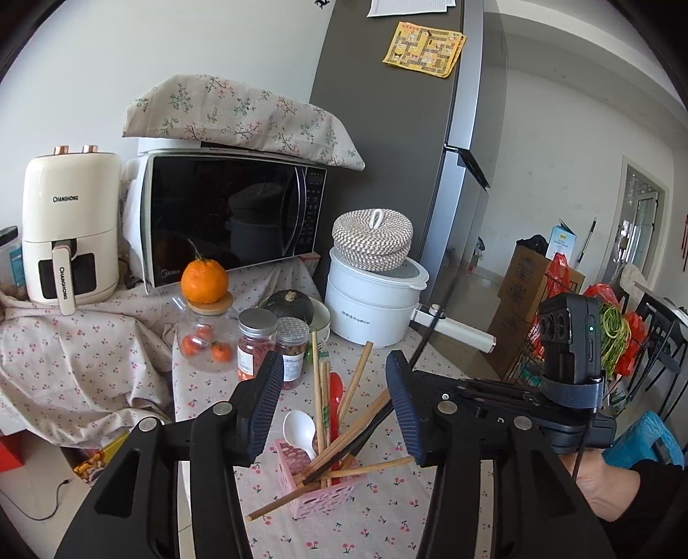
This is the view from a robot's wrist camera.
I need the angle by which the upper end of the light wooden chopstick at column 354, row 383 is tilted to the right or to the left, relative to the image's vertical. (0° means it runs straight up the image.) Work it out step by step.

Ends: upper column 370, row 341; lower column 336, row 423
Result: 22° to the right

